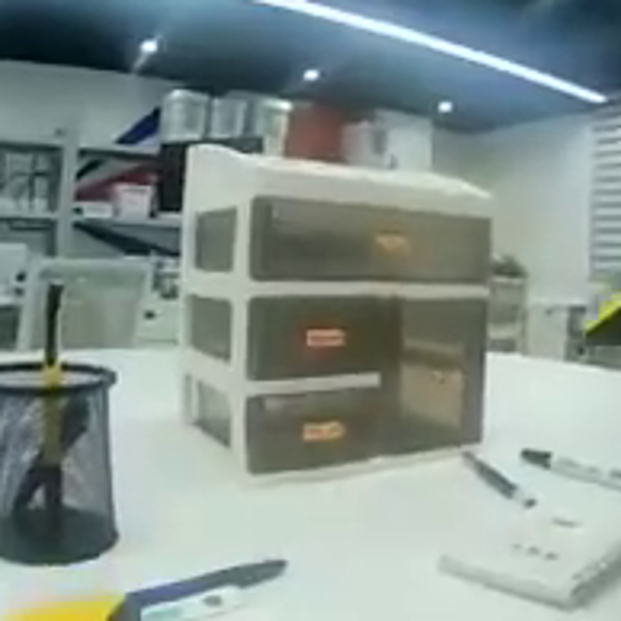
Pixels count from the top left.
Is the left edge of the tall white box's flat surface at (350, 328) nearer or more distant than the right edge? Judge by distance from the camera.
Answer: Nearer.
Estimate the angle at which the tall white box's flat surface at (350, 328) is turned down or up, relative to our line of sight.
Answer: Down by 6 degrees.
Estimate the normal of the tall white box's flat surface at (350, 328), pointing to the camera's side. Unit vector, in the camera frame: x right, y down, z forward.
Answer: x=0.47, y=0.07, z=-0.88
